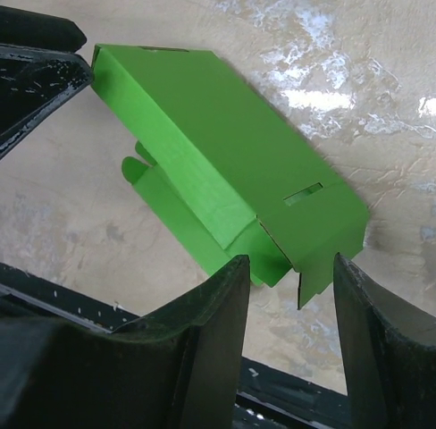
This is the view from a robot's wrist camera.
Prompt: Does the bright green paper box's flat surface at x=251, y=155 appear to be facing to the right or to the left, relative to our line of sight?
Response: To the right

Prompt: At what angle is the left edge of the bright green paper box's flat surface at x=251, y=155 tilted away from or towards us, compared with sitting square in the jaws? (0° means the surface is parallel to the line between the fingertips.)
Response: 29° towards us

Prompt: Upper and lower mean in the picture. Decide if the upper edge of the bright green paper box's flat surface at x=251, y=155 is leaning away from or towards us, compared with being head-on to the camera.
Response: Away from us

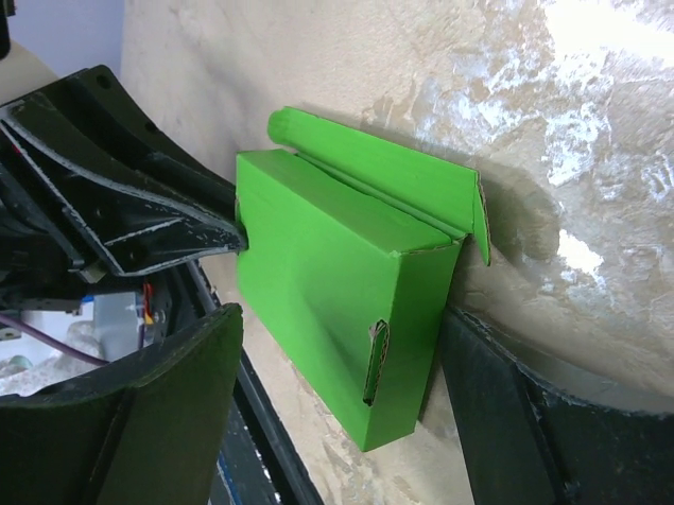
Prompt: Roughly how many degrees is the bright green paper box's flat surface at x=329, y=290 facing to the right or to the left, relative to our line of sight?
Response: 60° to the left

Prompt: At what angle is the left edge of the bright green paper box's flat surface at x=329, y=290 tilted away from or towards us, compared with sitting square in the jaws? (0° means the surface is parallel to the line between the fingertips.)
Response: 56° away from us

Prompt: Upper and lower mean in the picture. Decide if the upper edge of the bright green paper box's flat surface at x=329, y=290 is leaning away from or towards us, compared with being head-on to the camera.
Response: Towards us

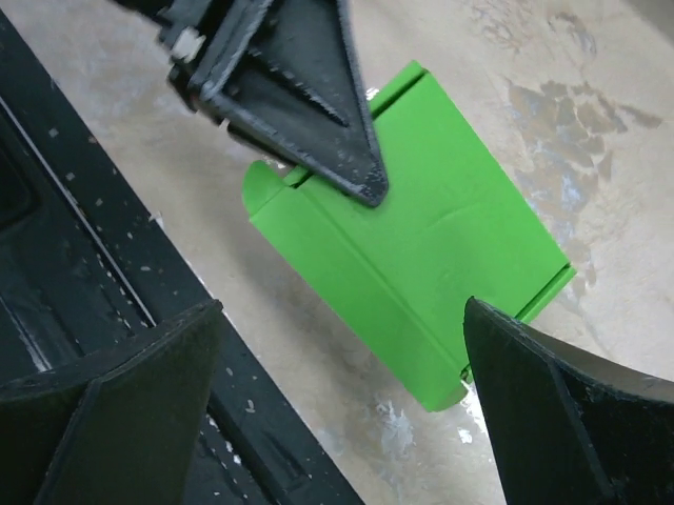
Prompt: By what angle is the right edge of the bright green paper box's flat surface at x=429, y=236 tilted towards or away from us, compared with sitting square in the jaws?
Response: 12° away from us

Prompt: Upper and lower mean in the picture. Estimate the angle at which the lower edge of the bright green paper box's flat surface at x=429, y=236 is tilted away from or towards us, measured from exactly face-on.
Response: 1° away from us

